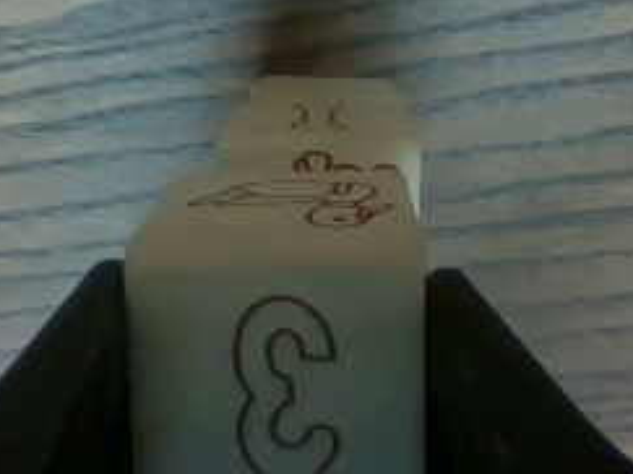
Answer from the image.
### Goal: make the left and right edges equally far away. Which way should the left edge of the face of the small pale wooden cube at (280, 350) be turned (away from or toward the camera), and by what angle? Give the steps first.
Normal (right, down, forward): x=-0.01, y=0.24, z=-0.97
Result: turn it 3° toward the camera

